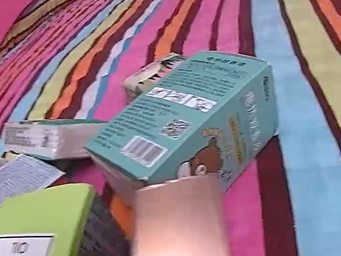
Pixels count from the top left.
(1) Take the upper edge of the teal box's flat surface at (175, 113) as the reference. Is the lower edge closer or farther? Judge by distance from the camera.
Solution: closer
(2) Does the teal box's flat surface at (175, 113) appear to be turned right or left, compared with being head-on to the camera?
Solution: left
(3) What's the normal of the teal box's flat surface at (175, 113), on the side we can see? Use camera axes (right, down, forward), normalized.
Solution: x=-0.31, y=-0.74, z=-0.60
